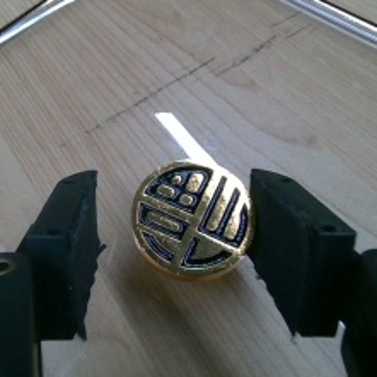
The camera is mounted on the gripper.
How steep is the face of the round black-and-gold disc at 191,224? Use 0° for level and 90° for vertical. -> 6°
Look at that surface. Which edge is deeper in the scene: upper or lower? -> The upper edge
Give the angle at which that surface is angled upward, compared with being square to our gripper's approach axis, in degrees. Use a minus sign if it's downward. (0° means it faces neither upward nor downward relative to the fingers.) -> 39
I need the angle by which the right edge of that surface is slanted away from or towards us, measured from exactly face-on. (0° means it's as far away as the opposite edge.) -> Away from us by 4°
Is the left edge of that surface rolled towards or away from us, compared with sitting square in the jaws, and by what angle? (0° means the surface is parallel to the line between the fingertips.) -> Away from us by 4°
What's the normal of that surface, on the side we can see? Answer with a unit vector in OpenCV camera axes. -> (0.06, -0.34, -0.94)
